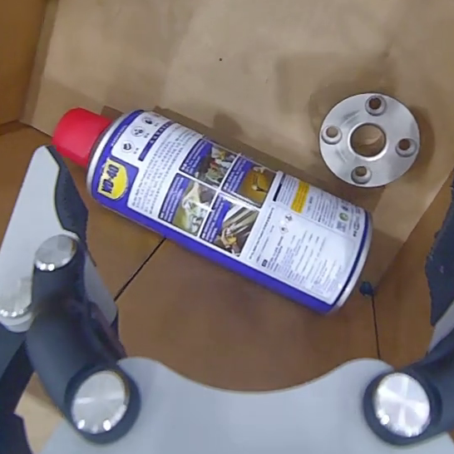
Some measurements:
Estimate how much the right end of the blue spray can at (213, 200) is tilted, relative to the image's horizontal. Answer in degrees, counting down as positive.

27

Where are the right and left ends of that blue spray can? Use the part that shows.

(360, 276) and (61, 120)

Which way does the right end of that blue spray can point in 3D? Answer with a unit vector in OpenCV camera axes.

x=0.89, y=0.46, z=-0.05

